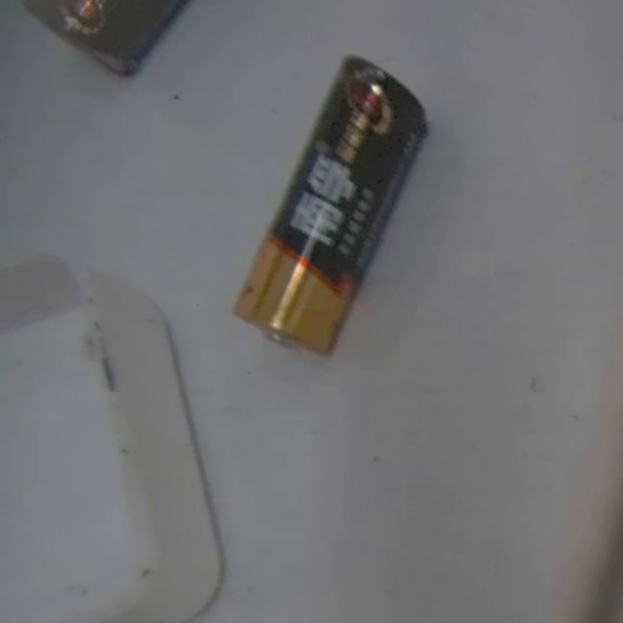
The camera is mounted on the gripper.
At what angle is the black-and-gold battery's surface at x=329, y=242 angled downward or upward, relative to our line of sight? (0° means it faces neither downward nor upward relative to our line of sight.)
upward by 15°

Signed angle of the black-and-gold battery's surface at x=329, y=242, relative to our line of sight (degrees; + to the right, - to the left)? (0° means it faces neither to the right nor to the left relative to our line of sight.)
-5

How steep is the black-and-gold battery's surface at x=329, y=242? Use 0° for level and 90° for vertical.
41°

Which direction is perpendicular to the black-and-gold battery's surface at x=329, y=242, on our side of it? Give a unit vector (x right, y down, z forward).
(-0.11, -0.19, -0.98)

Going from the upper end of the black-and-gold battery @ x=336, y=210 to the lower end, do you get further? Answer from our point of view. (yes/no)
no

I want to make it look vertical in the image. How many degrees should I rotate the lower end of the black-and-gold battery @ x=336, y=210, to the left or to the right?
turn it to the right by 22°

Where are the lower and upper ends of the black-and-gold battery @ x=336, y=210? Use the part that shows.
x=284, y=341 and x=390, y=75

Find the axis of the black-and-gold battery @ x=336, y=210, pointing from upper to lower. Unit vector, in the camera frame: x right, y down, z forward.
(-0.40, 0.91, -0.10)

